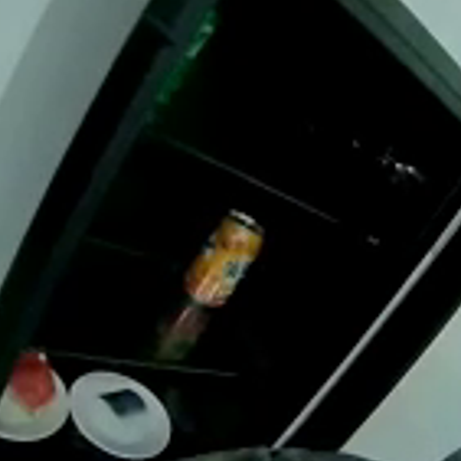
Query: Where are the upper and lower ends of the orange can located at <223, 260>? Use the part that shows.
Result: <251, 219> and <195, 302>
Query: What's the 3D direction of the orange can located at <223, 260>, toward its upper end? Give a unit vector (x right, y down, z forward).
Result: (0.54, -0.82, -0.19)
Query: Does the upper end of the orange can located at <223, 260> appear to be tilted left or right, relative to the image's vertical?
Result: right
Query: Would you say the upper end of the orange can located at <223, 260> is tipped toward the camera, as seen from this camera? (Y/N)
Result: Y
